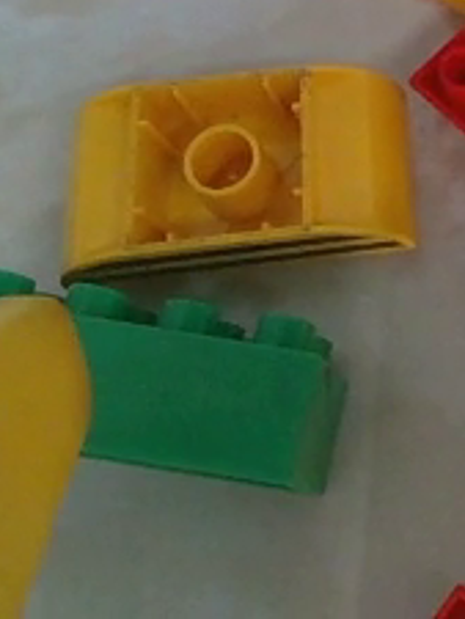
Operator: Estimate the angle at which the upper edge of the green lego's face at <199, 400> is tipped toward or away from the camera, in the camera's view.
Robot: 4° away from the camera
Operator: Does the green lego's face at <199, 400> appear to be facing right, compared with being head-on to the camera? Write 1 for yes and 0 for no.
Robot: 0
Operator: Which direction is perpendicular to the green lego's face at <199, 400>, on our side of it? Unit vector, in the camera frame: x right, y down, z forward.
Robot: [-0.26, -0.14, -0.96]
